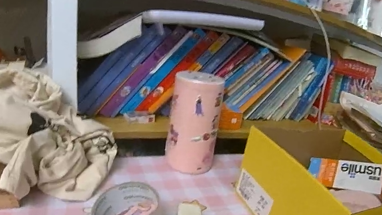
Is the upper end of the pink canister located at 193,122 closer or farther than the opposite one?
Closer
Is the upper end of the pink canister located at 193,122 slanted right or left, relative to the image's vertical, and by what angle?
Right by 9 degrees
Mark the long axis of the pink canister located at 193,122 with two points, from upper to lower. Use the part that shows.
200,72 and 185,173
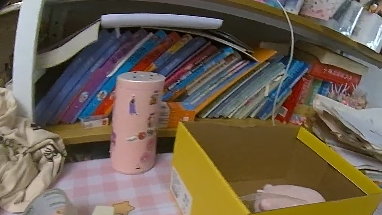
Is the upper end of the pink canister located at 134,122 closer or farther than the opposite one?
Closer
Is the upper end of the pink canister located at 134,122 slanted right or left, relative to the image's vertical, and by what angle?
Right by 6 degrees
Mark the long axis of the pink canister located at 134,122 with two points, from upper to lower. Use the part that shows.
141,71 and 130,173
